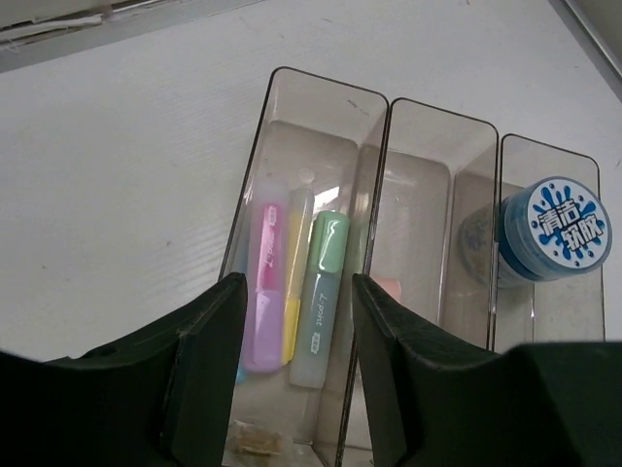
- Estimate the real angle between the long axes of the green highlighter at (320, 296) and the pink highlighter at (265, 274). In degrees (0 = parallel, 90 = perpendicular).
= 10°
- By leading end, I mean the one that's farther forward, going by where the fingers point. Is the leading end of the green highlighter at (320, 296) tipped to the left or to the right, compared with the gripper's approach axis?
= to the right
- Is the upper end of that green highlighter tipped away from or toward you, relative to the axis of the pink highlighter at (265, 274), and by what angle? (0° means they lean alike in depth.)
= toward me by 4°
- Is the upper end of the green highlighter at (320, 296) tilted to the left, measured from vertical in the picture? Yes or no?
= no
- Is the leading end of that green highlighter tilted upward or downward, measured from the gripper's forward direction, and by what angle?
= upward by 26°
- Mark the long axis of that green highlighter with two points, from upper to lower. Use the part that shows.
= (333, 211) and (306, 386)
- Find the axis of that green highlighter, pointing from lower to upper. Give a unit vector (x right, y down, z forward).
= [0.16, -0.96, 0.24]
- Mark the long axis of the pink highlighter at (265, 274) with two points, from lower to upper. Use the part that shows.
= (262, 372) and (269, 180)
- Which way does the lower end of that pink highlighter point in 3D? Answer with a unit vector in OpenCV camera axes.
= [0.00, 0.95, -0.32]
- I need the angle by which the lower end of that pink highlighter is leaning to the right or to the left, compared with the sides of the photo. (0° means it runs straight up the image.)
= to the left by 2°
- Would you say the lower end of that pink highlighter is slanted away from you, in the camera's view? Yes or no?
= no
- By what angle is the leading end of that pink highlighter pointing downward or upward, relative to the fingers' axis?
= upward by 21°
